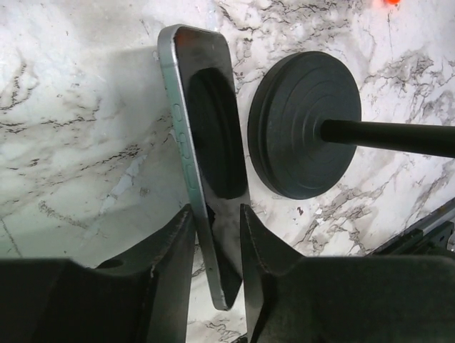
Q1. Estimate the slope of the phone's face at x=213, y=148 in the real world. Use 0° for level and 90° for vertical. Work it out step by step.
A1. Normal (right, down, forward): (0.91, -0.02, -0.42)
Up: (0.54, 0.20, -0.82)
Result: 34°

